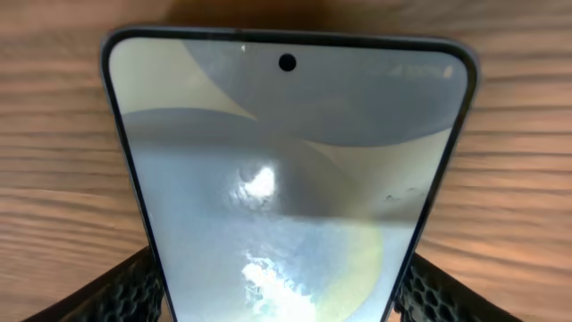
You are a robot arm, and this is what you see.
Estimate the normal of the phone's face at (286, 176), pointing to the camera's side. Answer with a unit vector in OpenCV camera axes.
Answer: (-0.05, 0.50, -0.87)
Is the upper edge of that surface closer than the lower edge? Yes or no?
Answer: Yes.
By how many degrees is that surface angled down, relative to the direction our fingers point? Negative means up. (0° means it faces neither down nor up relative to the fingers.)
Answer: 4
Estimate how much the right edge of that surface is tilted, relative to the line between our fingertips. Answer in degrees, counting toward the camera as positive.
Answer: 2
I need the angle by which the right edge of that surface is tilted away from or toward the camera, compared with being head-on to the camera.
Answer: Toward the camera by 3 degrees.
